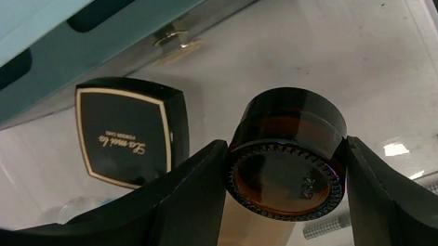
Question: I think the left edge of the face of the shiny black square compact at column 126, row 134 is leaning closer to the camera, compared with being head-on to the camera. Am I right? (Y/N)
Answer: N

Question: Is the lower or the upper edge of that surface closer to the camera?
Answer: Upper

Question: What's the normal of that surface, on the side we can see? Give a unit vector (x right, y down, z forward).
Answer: [-0.43, 0.32, -0.84]

